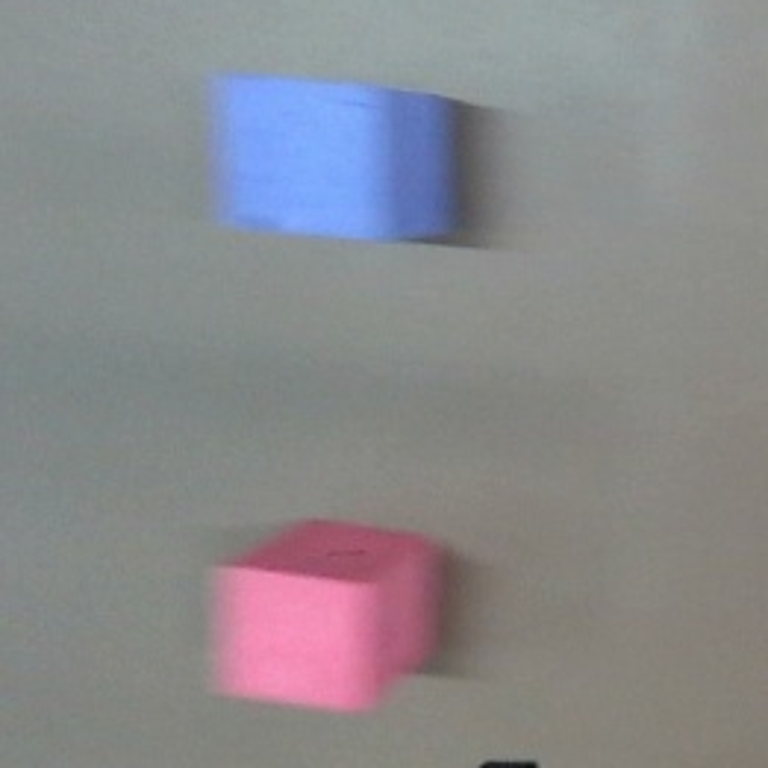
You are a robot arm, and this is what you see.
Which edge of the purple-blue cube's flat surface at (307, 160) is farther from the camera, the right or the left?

The left edge.

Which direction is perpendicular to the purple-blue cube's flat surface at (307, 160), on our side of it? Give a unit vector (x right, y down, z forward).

(-0.41, 0.18, -0.90)

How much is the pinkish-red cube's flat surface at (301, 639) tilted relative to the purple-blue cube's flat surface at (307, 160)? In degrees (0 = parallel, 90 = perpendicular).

3 degrees.

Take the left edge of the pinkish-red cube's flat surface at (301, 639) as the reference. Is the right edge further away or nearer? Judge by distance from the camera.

Nearer.

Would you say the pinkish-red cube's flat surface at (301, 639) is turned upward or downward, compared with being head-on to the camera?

Downward.

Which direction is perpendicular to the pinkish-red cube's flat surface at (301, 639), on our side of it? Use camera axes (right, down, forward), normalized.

(-0.45, 0.19, -0.87)

